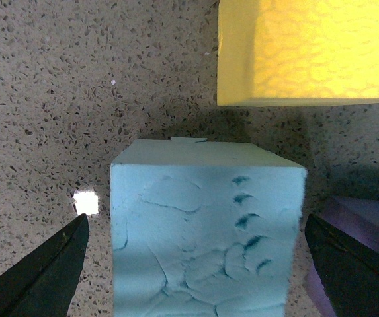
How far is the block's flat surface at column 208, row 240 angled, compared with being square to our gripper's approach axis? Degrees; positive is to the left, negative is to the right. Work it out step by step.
Normal (right, down, forward): x=0.05, y=0.16, z=-0.99
Fingers: x=-0.06, y=-0.49, z=0.87
Result: 2

